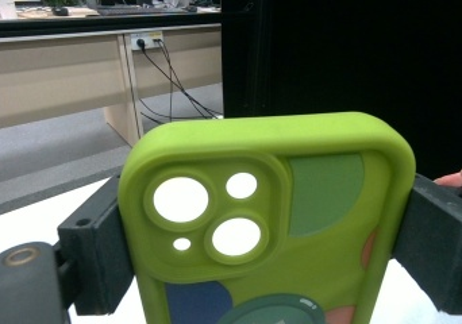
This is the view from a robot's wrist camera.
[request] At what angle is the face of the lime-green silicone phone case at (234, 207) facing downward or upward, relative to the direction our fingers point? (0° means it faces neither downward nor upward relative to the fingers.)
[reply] 6° down
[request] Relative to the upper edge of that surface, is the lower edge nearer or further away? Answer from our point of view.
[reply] Further away
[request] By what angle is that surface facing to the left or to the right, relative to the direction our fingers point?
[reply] 7° right
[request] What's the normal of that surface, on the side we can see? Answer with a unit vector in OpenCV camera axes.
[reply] (0.10, 0.39, -0.92)
